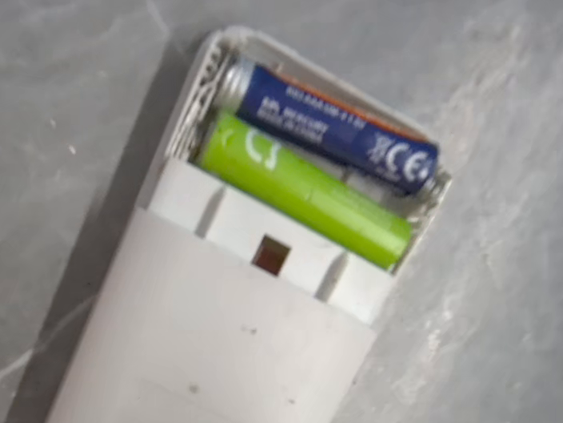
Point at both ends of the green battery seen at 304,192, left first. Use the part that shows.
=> 208,134 and 403,253
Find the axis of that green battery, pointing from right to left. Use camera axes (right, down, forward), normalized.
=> x=-0.84, y=-0.49, z=-0.25
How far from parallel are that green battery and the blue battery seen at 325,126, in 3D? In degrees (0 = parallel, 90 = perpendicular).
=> 8°
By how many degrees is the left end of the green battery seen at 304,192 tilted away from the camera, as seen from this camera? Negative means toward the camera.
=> -16
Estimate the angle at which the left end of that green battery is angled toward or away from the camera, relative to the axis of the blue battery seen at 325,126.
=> Toward the camera by 2°
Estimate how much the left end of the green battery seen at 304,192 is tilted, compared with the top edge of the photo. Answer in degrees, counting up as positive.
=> 31
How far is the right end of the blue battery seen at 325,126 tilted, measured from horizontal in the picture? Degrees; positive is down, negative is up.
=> 23
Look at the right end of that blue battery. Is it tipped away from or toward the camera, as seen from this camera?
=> Away from the camera
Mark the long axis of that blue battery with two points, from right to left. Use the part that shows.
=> 434,173 and 221,82
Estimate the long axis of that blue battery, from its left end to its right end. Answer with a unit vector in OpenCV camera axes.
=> x=0.90, y=0.38, z=0.21
